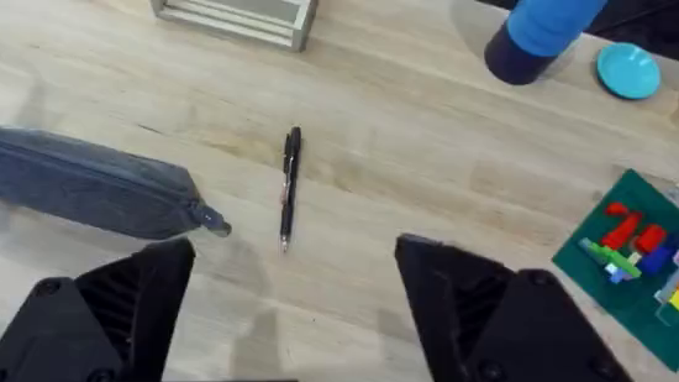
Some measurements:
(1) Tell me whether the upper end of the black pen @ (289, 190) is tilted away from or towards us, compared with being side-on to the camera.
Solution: away
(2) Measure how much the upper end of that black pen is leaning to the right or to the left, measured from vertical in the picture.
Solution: right by 4 deg
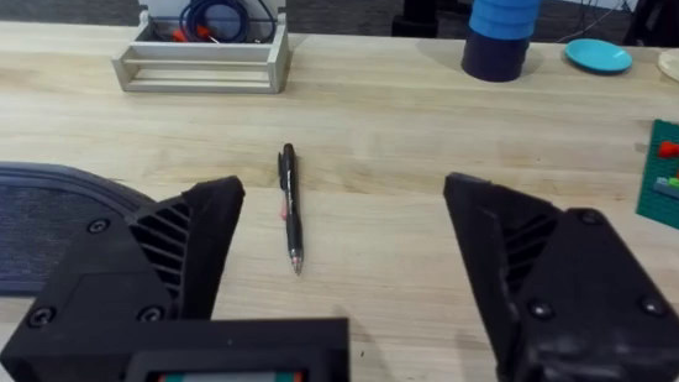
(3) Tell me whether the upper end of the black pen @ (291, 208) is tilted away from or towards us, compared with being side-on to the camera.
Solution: away
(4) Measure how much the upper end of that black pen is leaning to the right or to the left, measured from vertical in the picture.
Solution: left by 5 deg
